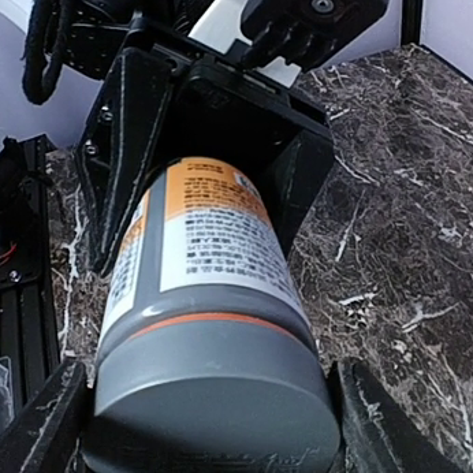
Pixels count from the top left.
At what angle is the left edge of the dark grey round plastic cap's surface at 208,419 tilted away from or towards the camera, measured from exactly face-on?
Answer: 3° towards the camera
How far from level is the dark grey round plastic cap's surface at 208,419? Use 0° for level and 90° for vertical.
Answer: 66°
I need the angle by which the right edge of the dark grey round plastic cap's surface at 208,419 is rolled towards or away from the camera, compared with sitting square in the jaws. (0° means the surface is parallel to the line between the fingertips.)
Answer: 3° away from the camera
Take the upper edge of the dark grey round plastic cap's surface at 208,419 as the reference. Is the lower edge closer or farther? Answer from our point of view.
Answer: Farther
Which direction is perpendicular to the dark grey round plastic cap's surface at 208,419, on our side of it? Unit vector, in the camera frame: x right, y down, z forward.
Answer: [0.10, 0.44, -0.89]
